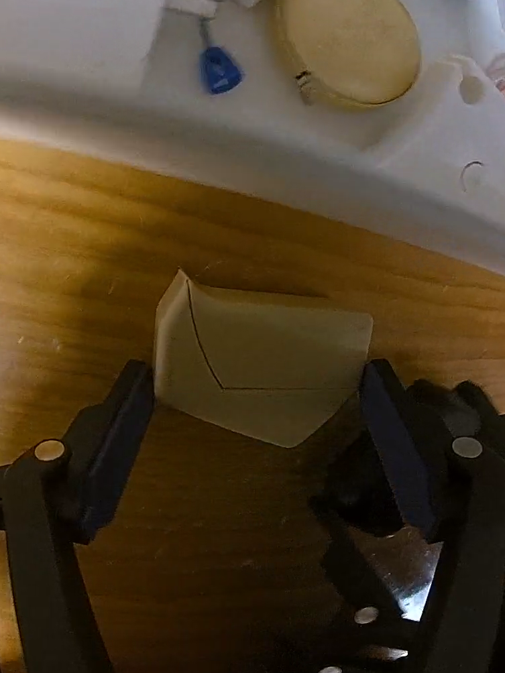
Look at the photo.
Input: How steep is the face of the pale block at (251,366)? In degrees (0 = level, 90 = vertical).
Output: 10°
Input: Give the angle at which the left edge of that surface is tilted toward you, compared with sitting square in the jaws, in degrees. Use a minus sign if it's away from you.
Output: 10
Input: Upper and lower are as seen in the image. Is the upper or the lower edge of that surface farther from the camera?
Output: The lower edge
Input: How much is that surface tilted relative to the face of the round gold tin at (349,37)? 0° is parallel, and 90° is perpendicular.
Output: 7°
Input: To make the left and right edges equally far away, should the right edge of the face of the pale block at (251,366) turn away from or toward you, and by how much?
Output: Turn it toward me by 12°
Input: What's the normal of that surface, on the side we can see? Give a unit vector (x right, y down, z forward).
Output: x=0.18, y=0.42, z=-0.89
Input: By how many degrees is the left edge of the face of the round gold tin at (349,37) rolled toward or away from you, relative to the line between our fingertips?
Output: Toward me by 13°
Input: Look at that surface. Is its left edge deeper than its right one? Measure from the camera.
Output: No
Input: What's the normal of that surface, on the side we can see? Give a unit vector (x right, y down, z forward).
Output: x=0.24, y=0.32, z=-0.92
